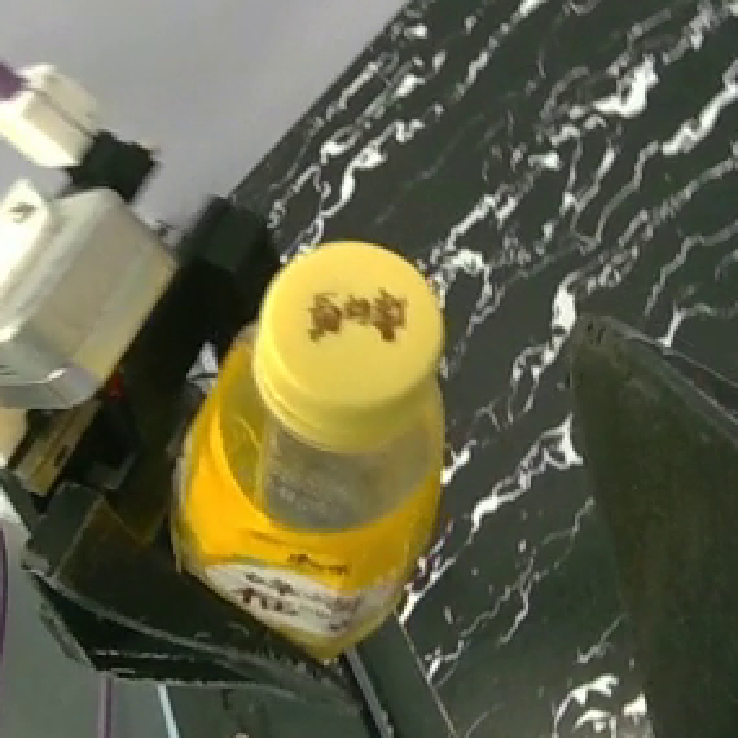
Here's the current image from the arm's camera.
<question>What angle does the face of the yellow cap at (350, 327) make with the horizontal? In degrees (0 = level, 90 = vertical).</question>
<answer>39 deg</answer>
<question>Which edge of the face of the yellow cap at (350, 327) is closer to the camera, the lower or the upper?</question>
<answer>lower</answer>
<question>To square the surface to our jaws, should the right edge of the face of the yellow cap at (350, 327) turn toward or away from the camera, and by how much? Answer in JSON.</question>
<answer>{"turn": "away", "degrees": 3}</answer>
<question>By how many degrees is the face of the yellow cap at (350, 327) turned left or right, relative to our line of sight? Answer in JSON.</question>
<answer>{"direction": "none", "degrees": 0}</answer>
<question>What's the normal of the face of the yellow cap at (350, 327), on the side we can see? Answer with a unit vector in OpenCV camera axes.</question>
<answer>(0.01, -0.32, -0.95)</answer>
